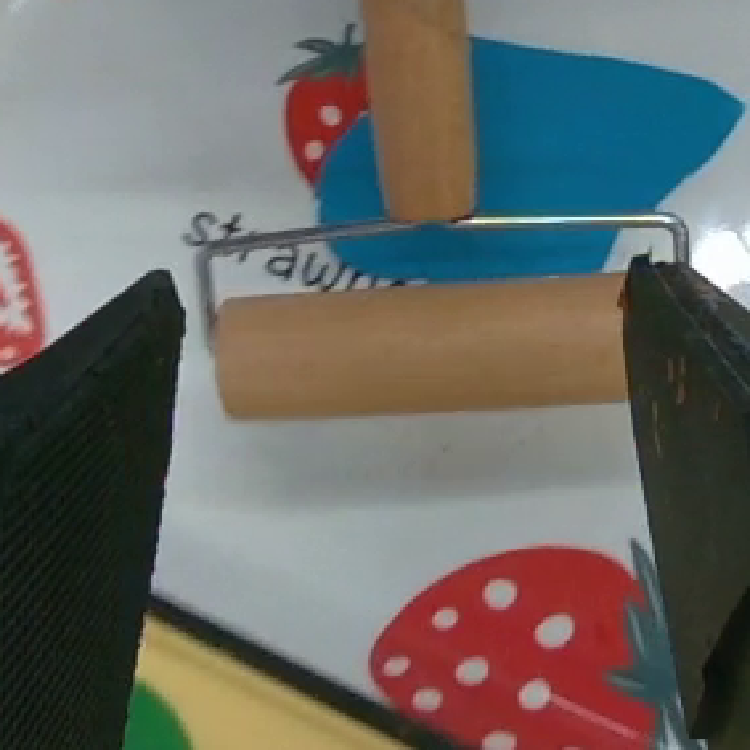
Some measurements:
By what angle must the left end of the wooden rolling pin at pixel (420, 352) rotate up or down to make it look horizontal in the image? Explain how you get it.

Ends: left (213, 356); right (627, 347)
Result: turn it 1 degree up

